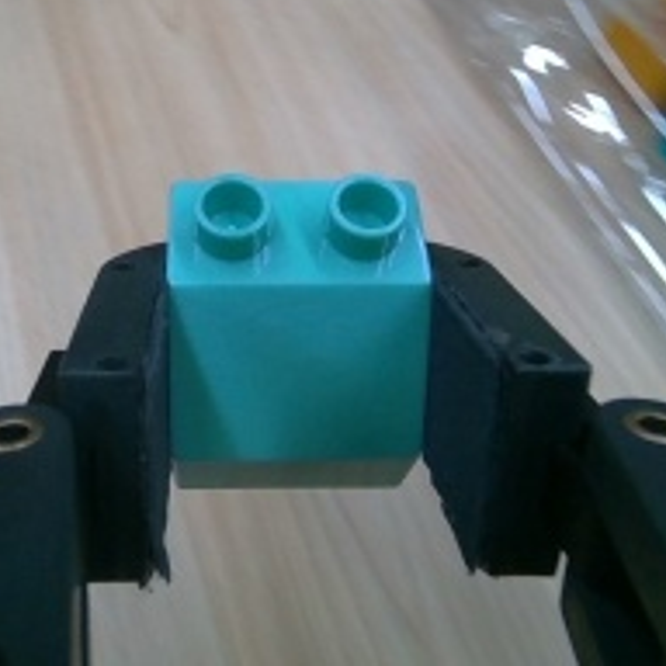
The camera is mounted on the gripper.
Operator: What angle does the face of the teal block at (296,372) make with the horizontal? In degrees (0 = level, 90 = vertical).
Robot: 46 deg
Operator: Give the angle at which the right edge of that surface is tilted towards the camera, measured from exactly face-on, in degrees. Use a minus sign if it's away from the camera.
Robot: -5
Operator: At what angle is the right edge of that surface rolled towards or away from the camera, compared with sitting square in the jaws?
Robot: 1 deg towards the camera
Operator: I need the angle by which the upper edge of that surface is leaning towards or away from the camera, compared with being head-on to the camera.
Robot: 20 deg towards the camera
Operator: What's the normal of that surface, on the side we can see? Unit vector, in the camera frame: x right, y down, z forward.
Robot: (0.12, 0.28, -0.95)
